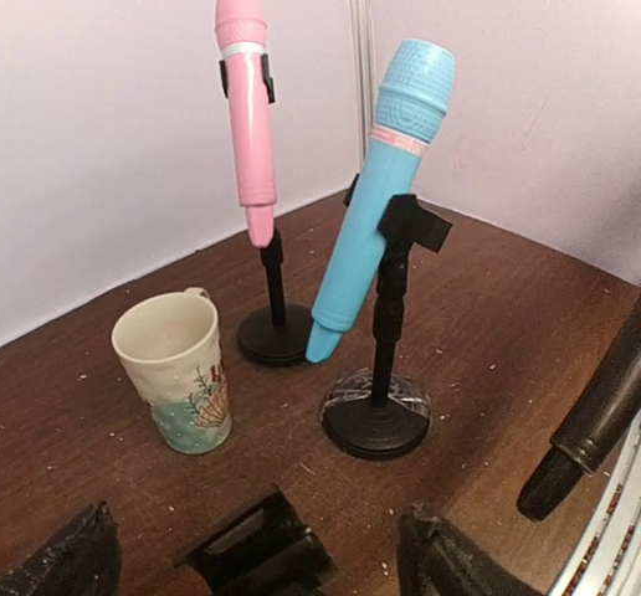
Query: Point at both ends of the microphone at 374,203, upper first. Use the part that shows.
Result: 430,42 and 310,361
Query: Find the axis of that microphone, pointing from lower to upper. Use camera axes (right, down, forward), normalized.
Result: (0.33, -0.85, -0.41)
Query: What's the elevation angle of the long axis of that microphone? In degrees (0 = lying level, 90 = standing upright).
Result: 67 deg
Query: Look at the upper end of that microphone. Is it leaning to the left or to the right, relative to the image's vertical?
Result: right
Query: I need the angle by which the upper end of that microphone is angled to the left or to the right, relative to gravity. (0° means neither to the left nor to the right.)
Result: 21 deg right
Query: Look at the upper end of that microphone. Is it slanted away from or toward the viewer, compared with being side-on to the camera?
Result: toward
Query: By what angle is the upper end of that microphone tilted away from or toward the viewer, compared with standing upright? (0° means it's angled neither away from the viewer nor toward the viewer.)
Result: 11 deg away
